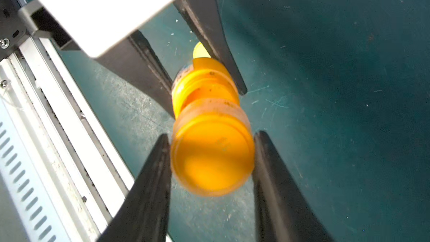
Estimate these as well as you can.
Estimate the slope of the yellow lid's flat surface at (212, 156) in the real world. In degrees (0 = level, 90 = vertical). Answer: 23 degrees
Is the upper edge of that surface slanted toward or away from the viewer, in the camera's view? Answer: Toward
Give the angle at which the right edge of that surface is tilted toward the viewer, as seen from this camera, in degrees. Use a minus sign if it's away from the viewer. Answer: -3
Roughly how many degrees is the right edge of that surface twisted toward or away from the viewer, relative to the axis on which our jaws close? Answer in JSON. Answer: {"direction": "away", "degrees": 2}
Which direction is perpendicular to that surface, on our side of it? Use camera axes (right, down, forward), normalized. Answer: (0.05, 0.48, -0.87)
